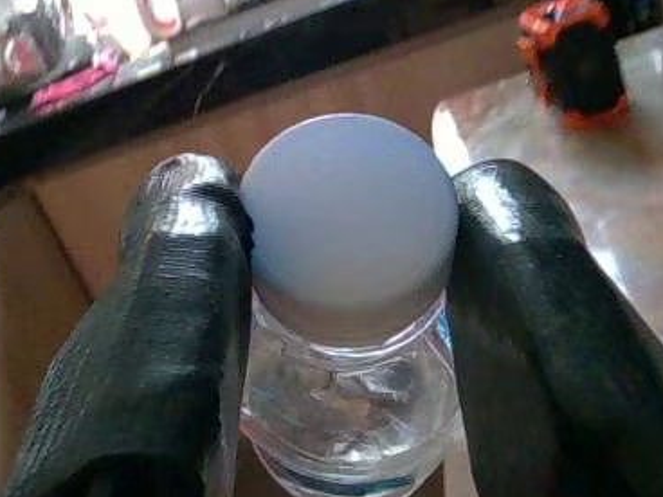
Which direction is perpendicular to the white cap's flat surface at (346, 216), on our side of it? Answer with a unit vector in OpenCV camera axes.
x=-0.07, y=-0.42, z=-0.90
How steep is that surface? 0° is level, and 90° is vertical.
41 degrees.
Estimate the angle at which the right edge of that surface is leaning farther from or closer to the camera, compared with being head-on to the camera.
3 degrees closer to the camera.
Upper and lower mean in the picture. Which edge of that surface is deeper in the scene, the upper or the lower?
The upper edge.
